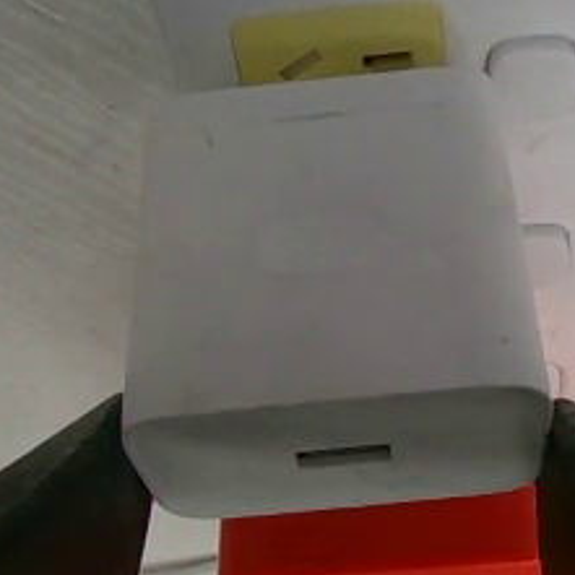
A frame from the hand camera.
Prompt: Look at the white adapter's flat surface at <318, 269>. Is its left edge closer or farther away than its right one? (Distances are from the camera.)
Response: farther away

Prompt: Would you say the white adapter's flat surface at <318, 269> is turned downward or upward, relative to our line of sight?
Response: up

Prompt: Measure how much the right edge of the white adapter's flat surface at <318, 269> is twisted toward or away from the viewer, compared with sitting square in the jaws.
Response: 6 degrees toward

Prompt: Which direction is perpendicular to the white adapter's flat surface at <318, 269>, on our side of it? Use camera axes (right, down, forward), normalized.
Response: x=-0.18, y=-0.54, z=-0.82

